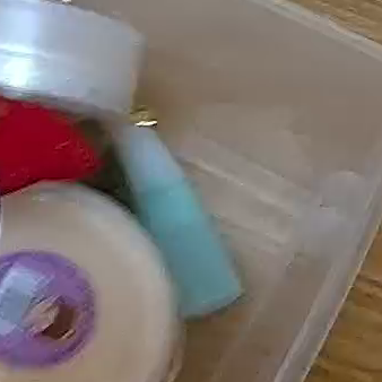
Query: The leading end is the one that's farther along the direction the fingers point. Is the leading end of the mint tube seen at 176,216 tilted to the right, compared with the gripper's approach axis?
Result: no
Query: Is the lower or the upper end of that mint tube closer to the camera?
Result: the lower end
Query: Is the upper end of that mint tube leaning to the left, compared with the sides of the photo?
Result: yes
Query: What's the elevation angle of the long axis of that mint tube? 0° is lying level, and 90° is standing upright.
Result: 1°
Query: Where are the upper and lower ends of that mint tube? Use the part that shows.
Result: 125,124 and 229,307
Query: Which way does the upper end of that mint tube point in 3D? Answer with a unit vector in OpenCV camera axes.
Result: (-0.46, -0.79, 0.41)
